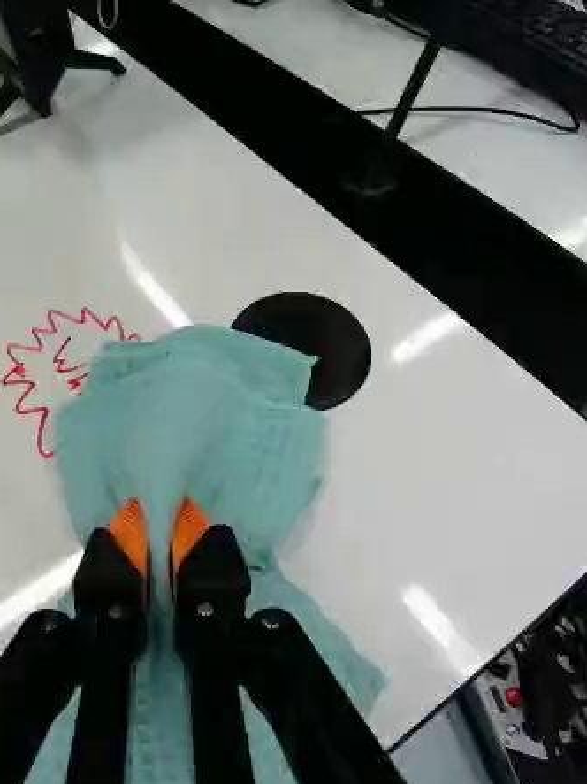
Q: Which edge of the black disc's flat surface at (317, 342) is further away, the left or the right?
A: Right
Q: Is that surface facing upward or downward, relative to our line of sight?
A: Up
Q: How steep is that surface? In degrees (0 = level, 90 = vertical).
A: 1 degree
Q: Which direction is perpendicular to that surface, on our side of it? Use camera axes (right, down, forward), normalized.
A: [0.19, -0.46, -0.87]
